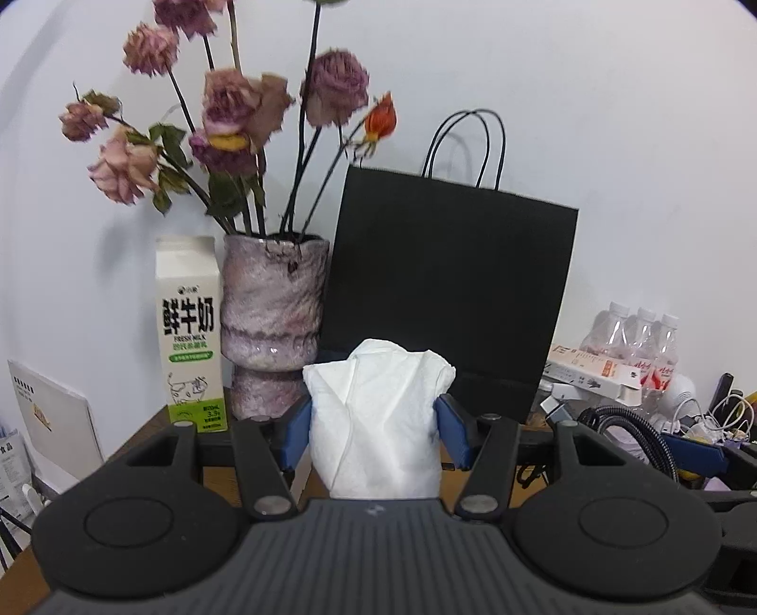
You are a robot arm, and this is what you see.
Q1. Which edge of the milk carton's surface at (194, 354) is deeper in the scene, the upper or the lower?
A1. lower

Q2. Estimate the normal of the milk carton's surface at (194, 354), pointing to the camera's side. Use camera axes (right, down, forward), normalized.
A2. (0.55, 0.27, -0.79)

